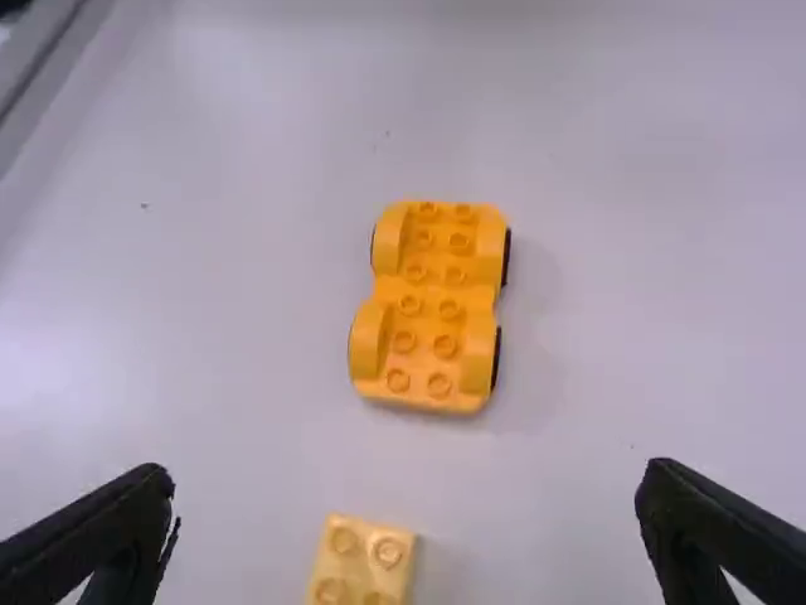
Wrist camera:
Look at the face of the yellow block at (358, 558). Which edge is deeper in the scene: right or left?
left
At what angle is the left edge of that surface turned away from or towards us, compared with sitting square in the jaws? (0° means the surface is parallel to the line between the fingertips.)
away by 4°
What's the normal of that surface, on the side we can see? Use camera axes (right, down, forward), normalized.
(-0.08, -0.51, -0.86)
